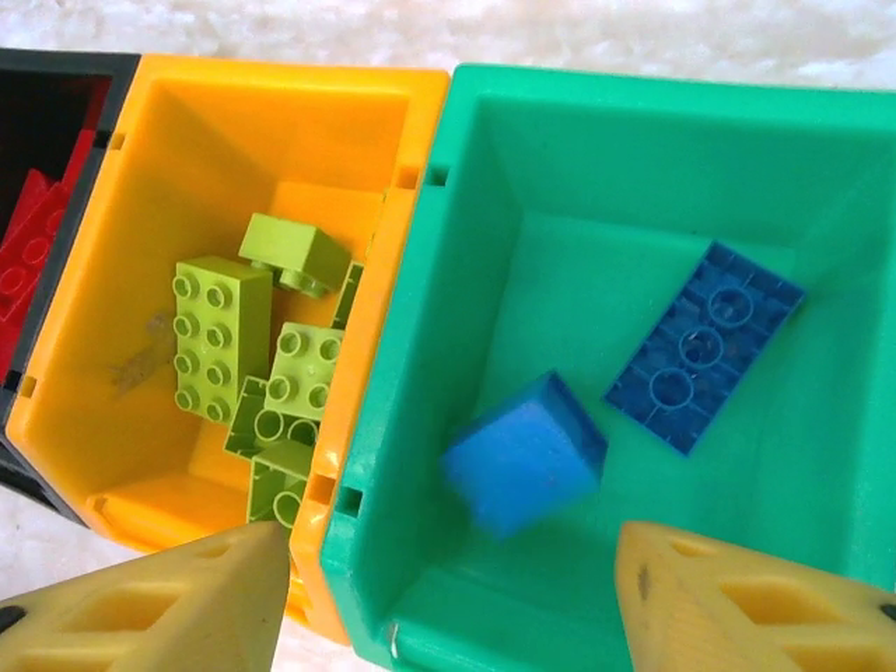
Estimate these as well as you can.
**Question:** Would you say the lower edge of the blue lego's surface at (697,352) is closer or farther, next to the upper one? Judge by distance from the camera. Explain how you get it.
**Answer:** Normal (right, down, forward): (-0.31, -0.19, -0.93)
Result: closer

